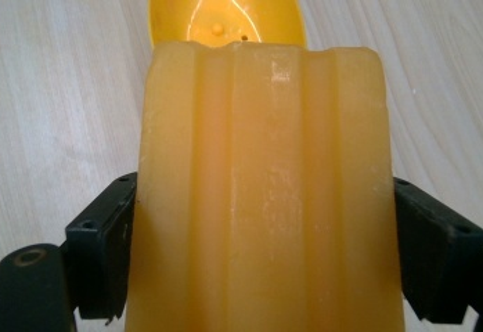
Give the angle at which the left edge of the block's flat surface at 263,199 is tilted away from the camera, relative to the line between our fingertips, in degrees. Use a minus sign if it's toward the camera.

0

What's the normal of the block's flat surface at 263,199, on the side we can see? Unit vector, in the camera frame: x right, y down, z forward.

(0.05, -0.16, -0.99)

